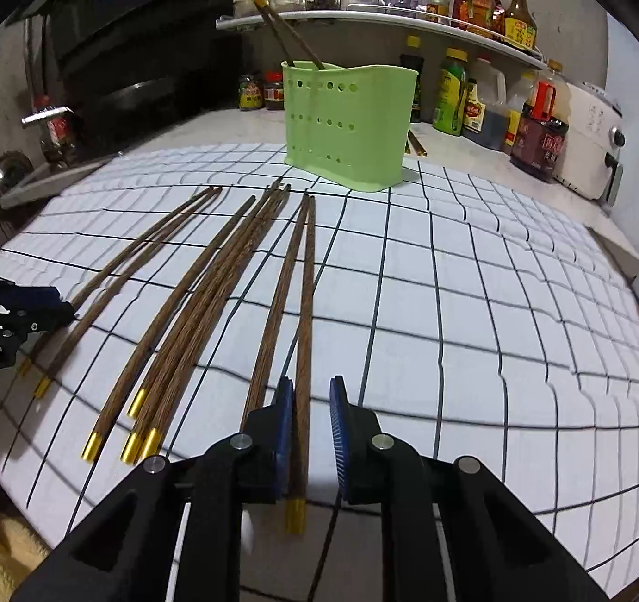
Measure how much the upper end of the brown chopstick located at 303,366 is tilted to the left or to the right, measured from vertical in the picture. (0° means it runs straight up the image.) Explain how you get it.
Ends: upper 312,196; lower 296,534
Result: right by 3 deg
